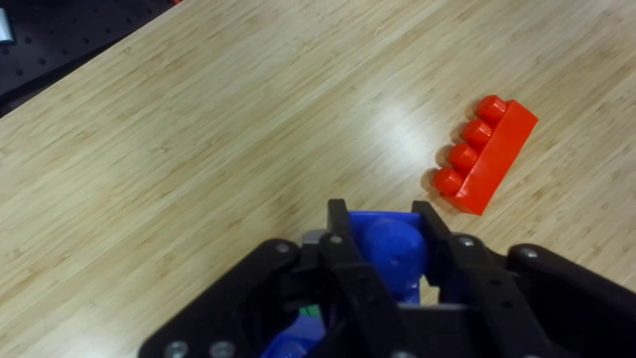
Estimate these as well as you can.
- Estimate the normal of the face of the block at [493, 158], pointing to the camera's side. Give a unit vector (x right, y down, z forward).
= [0.17, 0.01, -0.99]
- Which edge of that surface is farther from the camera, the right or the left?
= the right edge
